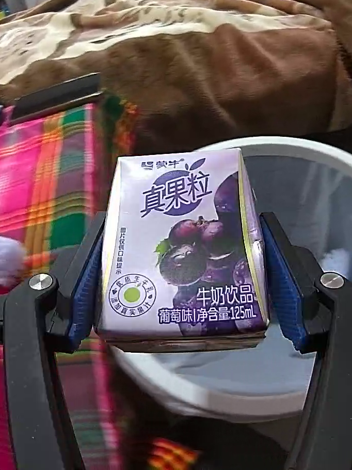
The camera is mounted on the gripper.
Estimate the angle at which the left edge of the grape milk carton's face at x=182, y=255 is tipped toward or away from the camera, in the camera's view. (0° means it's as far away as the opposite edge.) 6° away from the camera
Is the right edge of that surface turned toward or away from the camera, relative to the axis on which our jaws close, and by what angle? 6° toward the camera
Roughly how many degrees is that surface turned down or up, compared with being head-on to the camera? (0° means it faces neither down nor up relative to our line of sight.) 24° up
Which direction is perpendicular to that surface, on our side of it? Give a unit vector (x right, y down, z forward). [-0.11, -0.46, -0.88]
